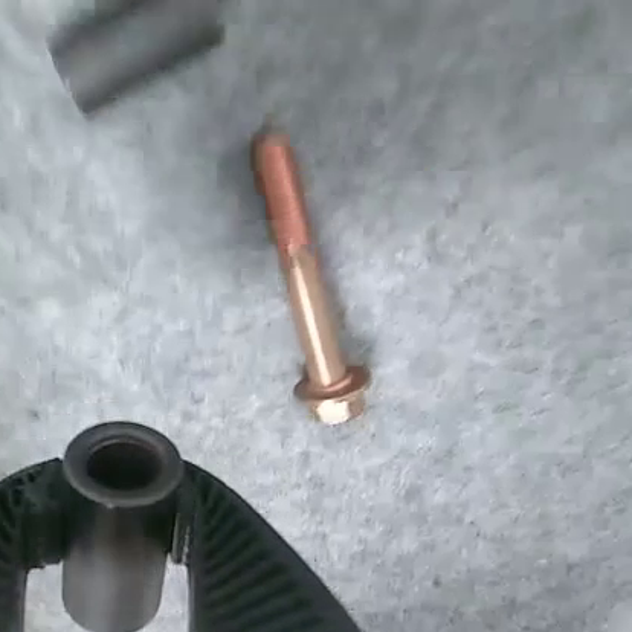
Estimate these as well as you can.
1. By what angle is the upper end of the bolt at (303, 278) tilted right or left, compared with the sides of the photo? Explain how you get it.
Ends: upper (266, 127); lower (340, 423)
Result: left by 14°
